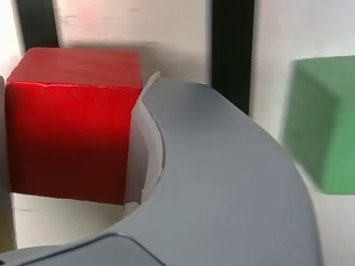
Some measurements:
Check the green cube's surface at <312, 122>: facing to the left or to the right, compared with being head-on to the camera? To the left.
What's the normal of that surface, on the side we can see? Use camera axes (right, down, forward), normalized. x=-0.99, y=0.04, z=-0.14
